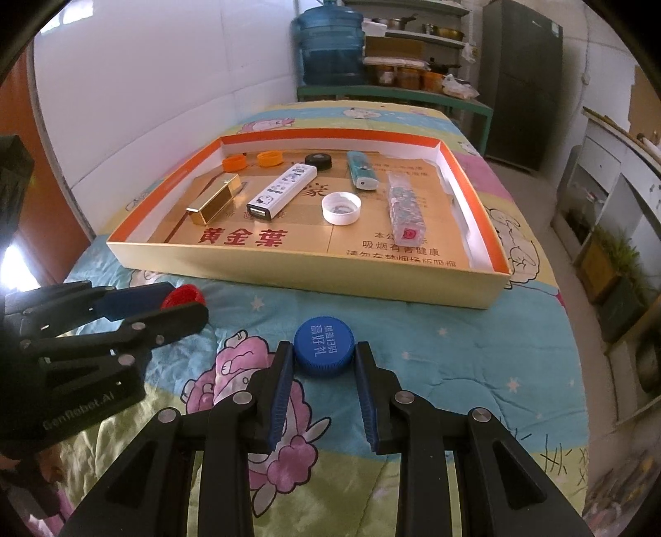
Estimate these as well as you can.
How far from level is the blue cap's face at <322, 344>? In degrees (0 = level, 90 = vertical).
4°

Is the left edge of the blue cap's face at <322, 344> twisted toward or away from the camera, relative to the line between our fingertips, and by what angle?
toward the camera by 1°

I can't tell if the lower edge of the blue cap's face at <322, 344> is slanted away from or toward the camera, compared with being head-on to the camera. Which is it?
toward the camera

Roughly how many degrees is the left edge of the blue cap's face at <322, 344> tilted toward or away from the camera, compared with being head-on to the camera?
0°

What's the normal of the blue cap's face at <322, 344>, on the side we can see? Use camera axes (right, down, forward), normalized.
x=0.03, y=-0.66, z=-0.75

